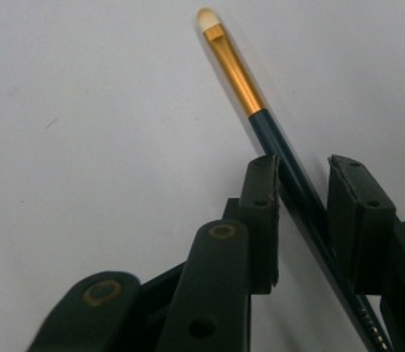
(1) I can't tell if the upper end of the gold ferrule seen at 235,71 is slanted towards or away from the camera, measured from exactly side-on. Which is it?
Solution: away
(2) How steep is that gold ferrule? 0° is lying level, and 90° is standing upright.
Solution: 0 deg
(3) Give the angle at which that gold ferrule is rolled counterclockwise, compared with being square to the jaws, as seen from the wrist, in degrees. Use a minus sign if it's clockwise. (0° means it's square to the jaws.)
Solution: 30
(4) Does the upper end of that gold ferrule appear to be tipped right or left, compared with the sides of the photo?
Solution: left
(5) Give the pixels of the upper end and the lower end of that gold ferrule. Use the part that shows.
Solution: 211,27 and 256,112
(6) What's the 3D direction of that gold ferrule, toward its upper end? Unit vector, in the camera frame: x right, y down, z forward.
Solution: (-0.44, -0.88, 0.17)
